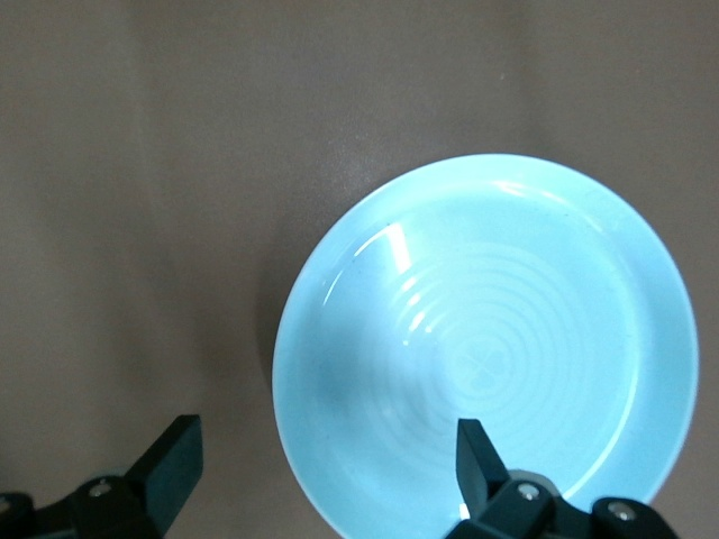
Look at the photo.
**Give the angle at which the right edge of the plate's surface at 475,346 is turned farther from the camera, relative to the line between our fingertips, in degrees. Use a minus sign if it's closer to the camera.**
5

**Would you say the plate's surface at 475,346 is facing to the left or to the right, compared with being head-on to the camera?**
Right

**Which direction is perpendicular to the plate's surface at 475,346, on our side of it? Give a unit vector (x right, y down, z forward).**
[0.09, 0.04, -1.00]

